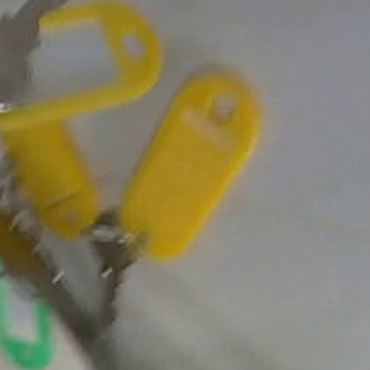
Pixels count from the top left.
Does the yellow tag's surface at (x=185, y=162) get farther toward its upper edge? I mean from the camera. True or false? False
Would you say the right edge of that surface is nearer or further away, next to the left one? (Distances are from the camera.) Nearer
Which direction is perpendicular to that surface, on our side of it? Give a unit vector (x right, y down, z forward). (-0.48, 0.25, -0.84)
